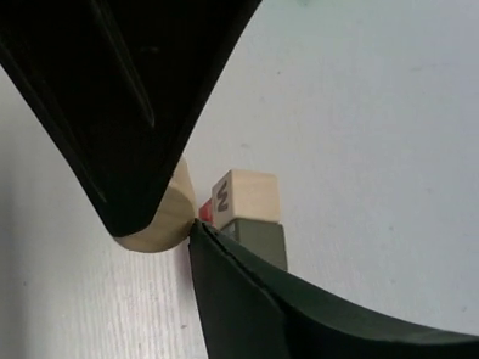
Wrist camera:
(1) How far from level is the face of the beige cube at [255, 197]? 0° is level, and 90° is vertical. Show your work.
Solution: Normal (right, down, forward): x=0.43, y=-0.40, z=-0.81
Up: x=0.41, y=-0.41, z=-0.82
Result: 1 degree.
